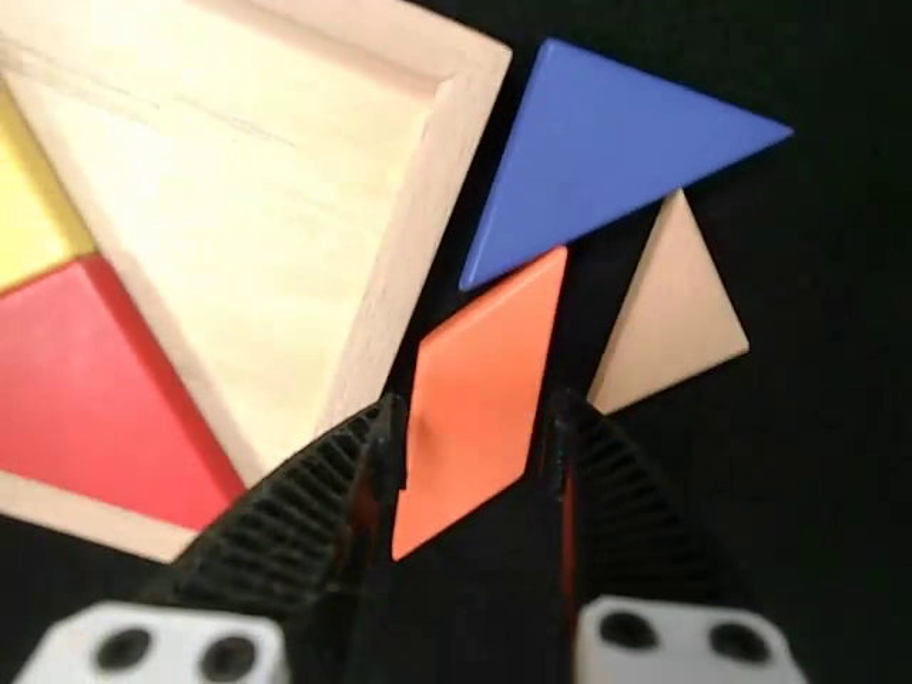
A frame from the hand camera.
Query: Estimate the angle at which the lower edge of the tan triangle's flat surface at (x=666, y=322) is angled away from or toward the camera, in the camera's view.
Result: 15 degrees away
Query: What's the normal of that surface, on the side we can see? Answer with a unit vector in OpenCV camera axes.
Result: x=0.01, y=0.28, z=-0.96
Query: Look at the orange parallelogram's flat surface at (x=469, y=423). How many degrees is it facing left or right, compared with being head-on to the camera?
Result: 6 degrees right
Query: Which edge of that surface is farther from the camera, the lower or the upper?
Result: lower
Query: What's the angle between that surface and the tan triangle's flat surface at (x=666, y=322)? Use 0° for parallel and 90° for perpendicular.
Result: 4 degrees
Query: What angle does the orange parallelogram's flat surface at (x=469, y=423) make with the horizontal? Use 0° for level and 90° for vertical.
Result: 2 degrees
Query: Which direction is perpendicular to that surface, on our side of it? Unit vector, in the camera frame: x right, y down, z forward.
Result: x=0.08, y=0.26, z=-0.96
